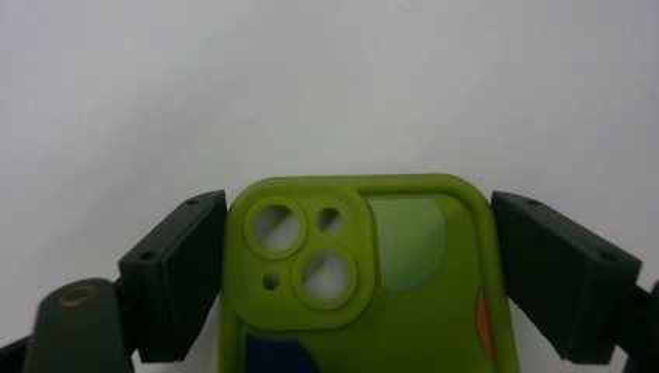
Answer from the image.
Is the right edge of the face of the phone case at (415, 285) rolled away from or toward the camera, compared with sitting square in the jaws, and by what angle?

0°

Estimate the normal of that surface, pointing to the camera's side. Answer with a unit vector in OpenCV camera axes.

[0.00, -0.18, -0.98]

